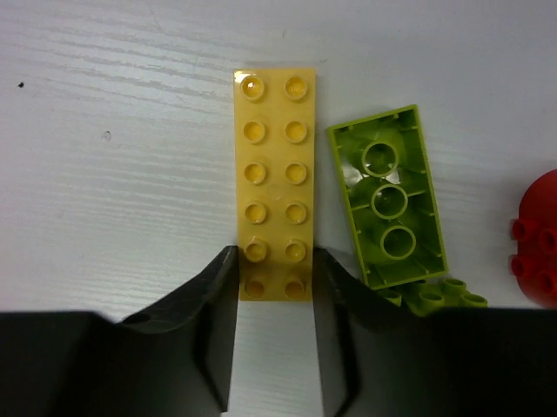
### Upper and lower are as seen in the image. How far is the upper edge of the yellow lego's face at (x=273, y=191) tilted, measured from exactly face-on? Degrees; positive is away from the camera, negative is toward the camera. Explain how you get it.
Normal (right, down, forward): (-0.06, 0.16, -0.99)
Result: -6

